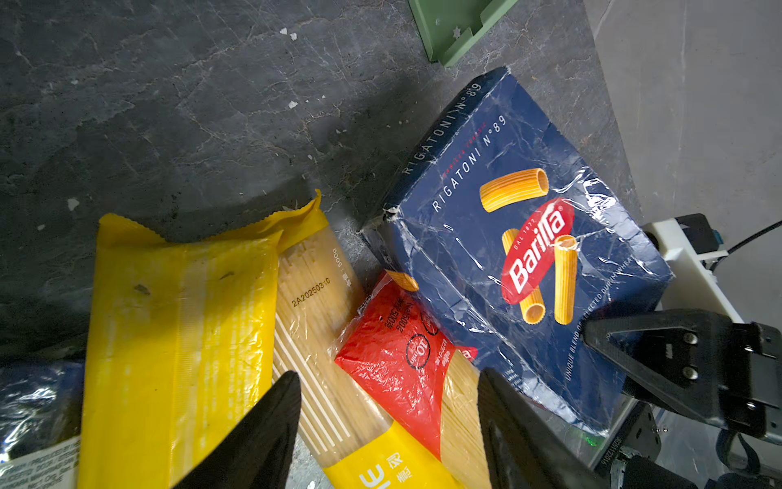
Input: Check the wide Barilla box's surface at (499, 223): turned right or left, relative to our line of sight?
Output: Right
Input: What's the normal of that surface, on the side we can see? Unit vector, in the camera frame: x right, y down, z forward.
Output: [0.37, -0.01, -0.93]
